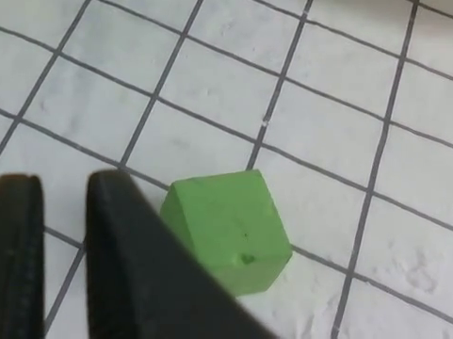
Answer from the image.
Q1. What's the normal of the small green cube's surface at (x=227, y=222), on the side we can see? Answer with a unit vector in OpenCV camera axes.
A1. (0.24, -0.48, -0.84)

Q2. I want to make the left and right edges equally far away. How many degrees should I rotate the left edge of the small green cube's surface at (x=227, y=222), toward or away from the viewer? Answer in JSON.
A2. {"turn": "away", "degrees": 16}

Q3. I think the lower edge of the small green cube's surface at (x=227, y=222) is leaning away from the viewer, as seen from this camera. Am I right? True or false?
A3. false

